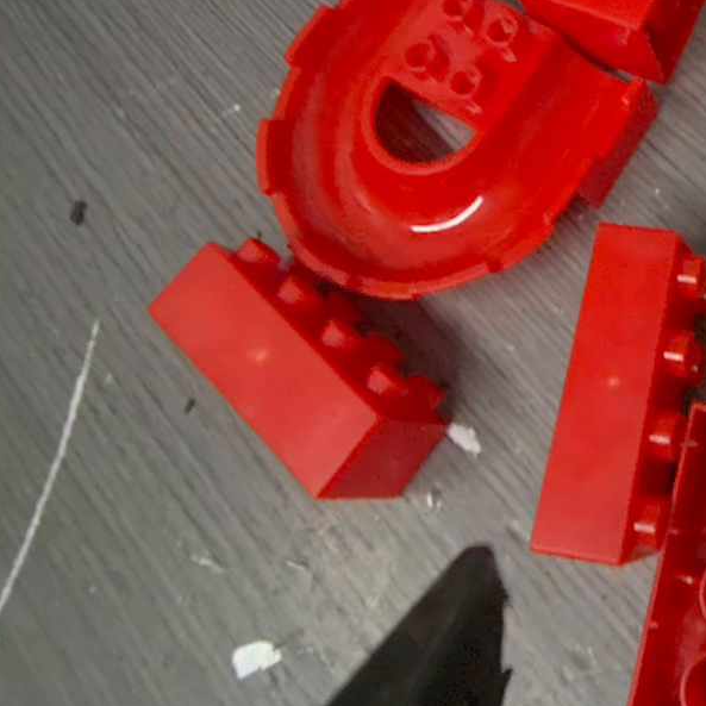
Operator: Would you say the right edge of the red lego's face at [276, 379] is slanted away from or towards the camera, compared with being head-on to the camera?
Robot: Towards the camera
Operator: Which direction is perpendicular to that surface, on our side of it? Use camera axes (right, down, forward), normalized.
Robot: x=-0.53, y=-0.16, z=-0.84
